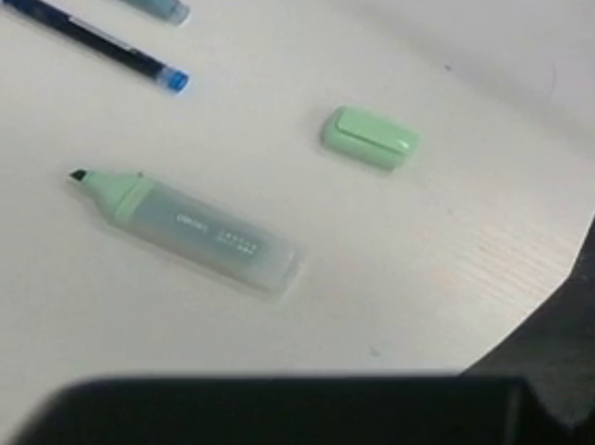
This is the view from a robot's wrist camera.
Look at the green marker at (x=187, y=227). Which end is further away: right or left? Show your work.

Ends: right (x=293, y=275); left (x=70, y=175)
Axis, left to right (right, down, forward): (0.88, 0.46, -0.12)
Result: Left.

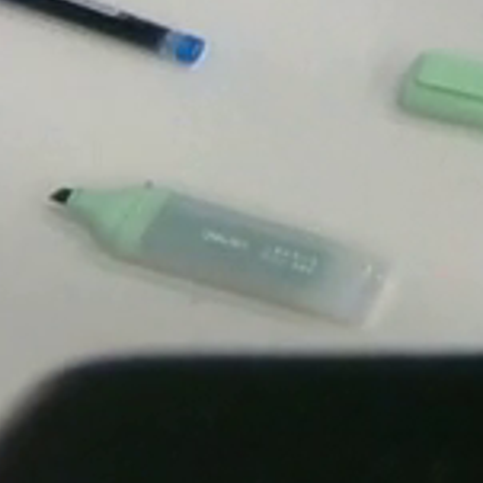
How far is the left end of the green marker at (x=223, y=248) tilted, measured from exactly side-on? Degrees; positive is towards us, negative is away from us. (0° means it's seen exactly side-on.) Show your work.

Ends: left (x=53, y=195); right (x=376, y=297)
Axis, right to left (right, down, forward): (-0.91, -0.37, 0.21)
Result: -13

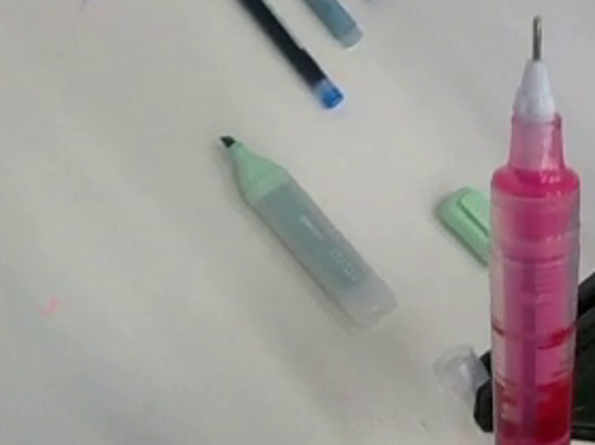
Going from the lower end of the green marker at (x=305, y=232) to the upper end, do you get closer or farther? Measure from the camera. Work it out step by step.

Ends: upper (x=223, y=138); lower (x=381, y=317)
Axis, lower to upper (right, down, forward): (-0.64, -0.74, 0.19)
Result: Farther.

